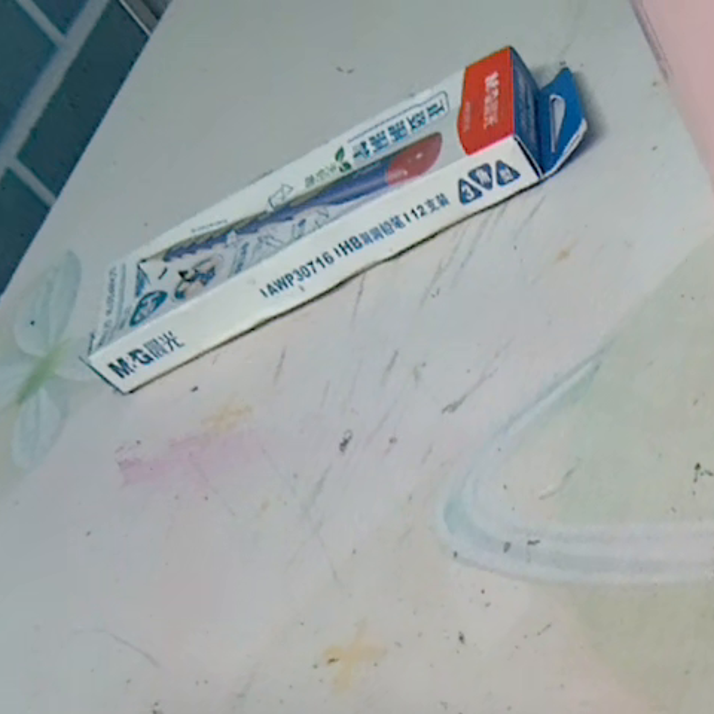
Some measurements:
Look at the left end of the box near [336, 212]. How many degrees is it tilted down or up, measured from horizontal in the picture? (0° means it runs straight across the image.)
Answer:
30 degrees down.
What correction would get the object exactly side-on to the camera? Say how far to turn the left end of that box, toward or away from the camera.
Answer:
Turn it 24 degrees toward the camera.
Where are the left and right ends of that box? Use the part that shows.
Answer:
[84, 356] and [574, 76]
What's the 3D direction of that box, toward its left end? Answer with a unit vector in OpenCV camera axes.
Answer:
x=-0.78, y=0.45, z=0.43
